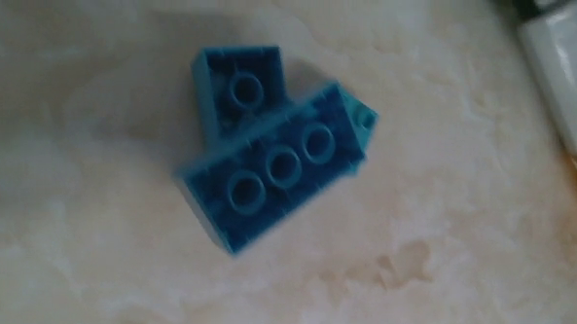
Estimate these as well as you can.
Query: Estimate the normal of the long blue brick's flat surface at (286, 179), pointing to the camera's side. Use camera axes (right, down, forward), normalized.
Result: (0.49, 0.04, -0.87)
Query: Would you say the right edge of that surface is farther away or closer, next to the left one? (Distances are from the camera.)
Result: Farther away
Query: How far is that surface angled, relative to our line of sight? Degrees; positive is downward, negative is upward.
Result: 5
